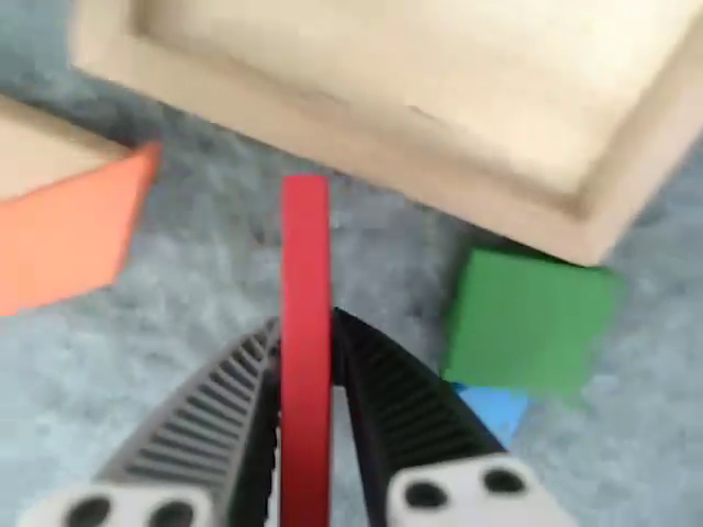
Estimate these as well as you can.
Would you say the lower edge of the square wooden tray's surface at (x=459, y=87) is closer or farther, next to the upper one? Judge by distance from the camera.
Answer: Farther
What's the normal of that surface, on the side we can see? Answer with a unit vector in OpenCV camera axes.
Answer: [0.04, 0.48, -0.87]
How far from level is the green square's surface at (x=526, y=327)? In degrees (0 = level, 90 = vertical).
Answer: 8°
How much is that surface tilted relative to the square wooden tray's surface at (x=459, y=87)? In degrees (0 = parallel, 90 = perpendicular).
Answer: 8°
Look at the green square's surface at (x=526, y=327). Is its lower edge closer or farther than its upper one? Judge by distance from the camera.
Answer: Farther
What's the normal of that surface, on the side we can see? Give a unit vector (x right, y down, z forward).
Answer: [0.01, 0.36, -0.93]
